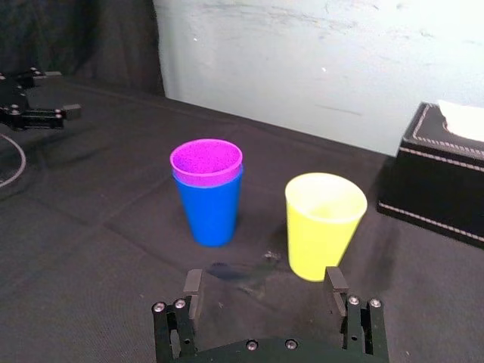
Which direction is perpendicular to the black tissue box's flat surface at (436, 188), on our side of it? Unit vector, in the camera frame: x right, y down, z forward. (-0.56, 0.48, -0.67)
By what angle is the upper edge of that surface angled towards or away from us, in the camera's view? 30° towards.
